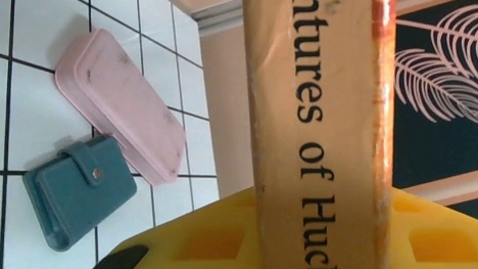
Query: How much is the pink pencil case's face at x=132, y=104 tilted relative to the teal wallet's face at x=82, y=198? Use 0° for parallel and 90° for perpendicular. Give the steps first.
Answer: Normal (right, down, forward): (0.91, -0.21, -0.35)
Other normal: (0.89, -0.27, -0.37)
Result: 4°.
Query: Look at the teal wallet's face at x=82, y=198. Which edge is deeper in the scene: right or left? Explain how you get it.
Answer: Normal (right, down, forward): (0.89, -0.27, -0.37)
Result: Right.
